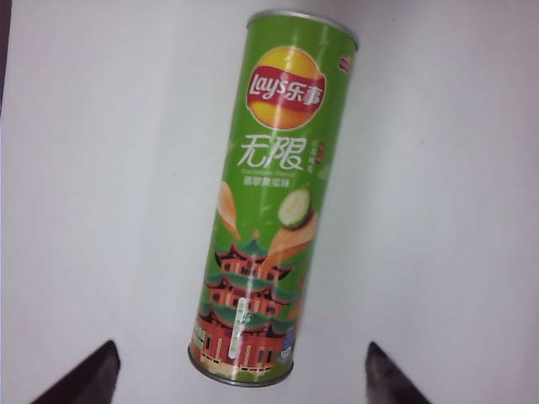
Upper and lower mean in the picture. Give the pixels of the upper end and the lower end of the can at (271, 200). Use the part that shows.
(307, 13) and (236, 385)
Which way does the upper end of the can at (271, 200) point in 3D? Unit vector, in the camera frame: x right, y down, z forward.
(0.19, -0.98, -0.08)
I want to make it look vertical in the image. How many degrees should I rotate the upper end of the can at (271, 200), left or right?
Turn it left by 11°.
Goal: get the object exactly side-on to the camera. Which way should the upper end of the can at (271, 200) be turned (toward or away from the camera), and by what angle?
Turn it away from the camera by 5°.
